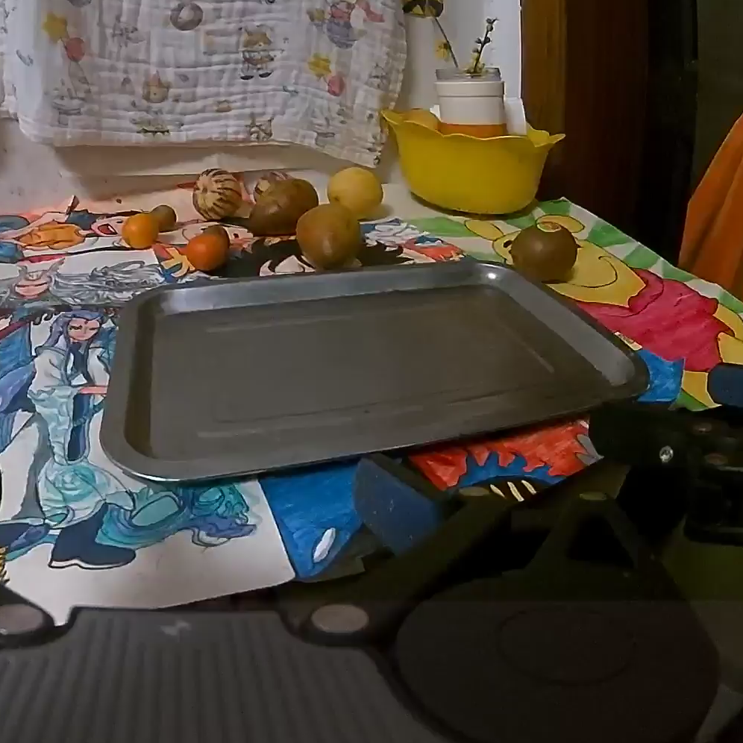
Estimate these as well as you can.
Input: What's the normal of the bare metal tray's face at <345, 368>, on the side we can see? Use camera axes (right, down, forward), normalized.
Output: x=0.08, y=-0.84, z=-0.54
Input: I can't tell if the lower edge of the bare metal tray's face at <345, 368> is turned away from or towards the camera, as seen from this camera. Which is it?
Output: towards the camera
